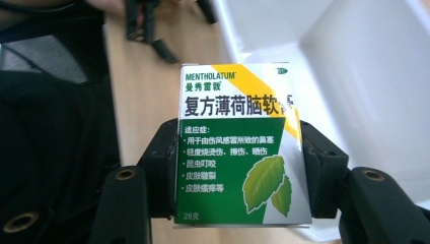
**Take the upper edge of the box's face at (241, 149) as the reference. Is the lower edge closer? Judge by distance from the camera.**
yes

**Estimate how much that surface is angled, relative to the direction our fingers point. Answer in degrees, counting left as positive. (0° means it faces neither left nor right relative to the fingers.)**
4

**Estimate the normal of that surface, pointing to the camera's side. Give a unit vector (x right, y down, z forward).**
(-0.05, -0.28, -0.96)

